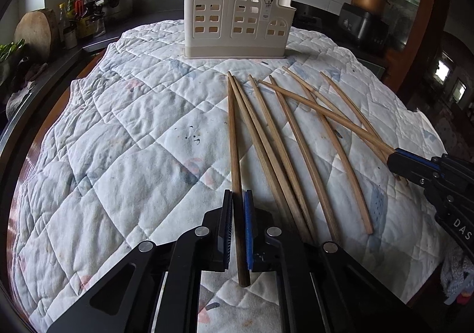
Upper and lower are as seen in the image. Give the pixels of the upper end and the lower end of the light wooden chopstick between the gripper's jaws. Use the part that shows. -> (x=229, y=79) and (x=244, y=287)
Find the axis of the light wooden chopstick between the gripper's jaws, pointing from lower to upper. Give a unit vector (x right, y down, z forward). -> x=-0.06, y=-0.83, z=0.56
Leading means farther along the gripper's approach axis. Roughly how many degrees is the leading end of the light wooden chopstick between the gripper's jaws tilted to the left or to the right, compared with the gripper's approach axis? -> Left by 5°.
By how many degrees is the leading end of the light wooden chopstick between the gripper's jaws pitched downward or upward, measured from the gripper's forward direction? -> Up by 35°.
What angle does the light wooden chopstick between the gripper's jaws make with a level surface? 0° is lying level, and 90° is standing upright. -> 1°.
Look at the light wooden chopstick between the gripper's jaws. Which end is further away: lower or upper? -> Upper.
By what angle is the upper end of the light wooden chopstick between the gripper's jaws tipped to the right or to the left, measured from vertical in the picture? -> Left by 4°.
